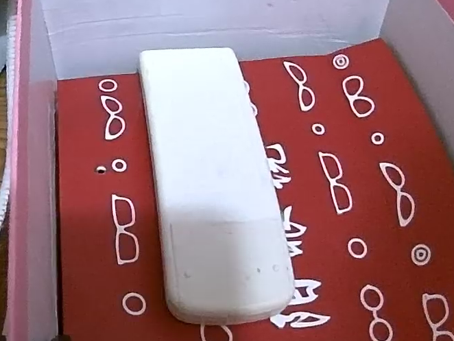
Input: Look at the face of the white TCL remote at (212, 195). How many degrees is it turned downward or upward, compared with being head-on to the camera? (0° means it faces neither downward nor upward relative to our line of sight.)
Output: upward by 31°
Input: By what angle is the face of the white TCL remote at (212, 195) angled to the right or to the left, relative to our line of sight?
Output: to the right by 9°
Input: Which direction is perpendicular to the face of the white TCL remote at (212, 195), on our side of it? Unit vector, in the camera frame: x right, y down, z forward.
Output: x=0.16, y=-0.55, z=-0.82
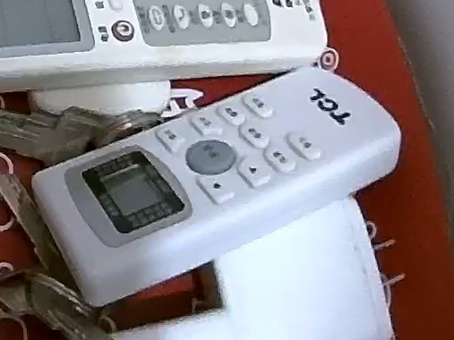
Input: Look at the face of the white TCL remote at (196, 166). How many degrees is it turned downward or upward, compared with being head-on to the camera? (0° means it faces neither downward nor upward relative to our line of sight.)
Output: upward by 48°
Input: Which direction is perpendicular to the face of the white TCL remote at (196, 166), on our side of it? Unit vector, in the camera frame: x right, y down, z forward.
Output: x=0.01, y=-0.74, z=-0.67
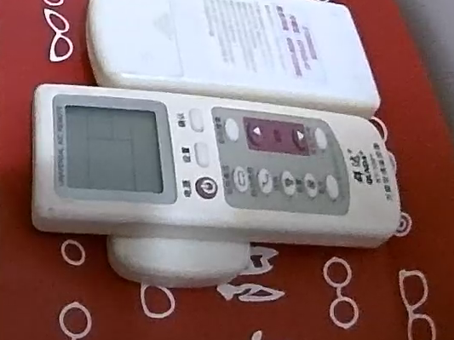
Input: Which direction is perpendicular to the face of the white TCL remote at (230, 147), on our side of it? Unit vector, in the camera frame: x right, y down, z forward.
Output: x=0.34, y=-0.45, z=-0.82
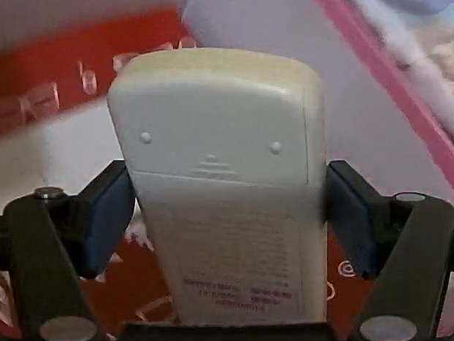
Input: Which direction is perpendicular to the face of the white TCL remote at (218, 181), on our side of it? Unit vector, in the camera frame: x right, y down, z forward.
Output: x=-0.18, y=0.50, z=-0.85
